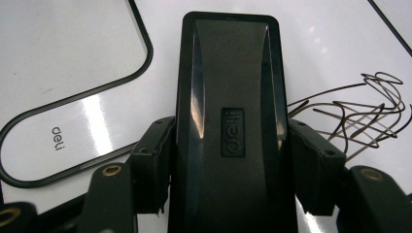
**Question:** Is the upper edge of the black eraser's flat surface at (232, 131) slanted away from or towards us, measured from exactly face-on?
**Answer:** away

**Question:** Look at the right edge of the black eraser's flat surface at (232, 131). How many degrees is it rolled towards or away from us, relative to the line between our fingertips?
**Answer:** 1° away

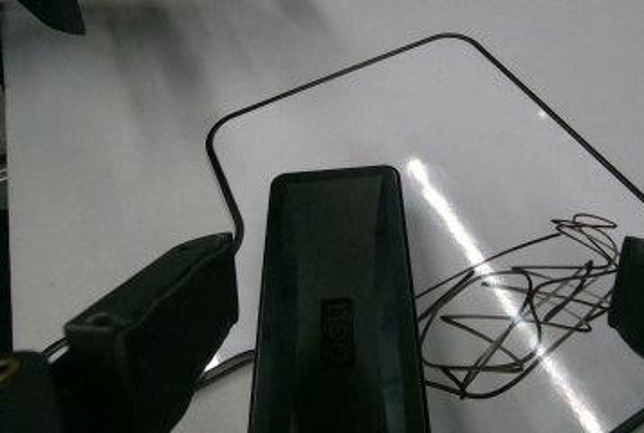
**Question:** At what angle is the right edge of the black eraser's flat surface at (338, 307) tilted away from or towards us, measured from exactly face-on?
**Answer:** 8° towards

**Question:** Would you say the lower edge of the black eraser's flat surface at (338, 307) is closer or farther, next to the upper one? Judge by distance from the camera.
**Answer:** closer

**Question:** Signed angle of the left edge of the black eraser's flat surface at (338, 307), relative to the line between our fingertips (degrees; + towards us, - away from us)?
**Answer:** -3

